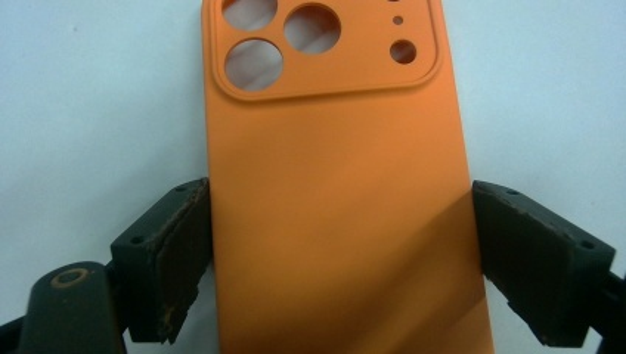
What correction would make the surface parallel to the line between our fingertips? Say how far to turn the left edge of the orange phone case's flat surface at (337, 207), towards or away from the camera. 0°
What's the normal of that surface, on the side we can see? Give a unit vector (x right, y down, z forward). (0.00, -0.12, -0.99)
